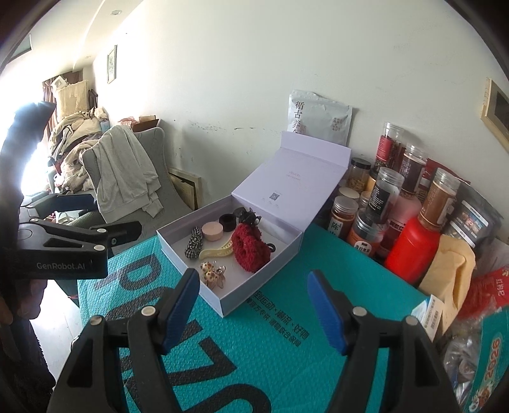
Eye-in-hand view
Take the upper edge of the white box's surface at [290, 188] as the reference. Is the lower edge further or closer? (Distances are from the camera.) Closer.
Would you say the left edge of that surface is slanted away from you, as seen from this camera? Yes.
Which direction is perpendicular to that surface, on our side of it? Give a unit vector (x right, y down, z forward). [-0.26, -0.61, -0.75]
